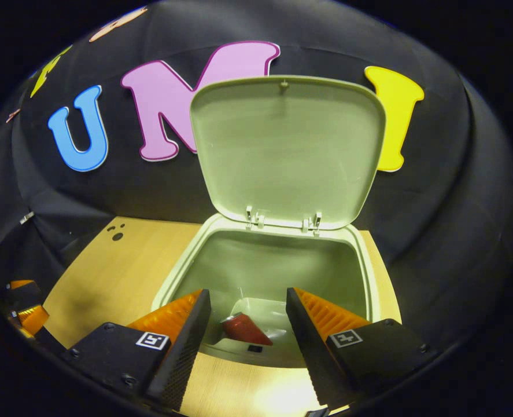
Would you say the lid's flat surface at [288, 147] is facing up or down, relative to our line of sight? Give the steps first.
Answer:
Normal (right, down, forward): (-0.22, 0.63, -0.74)
Result: down
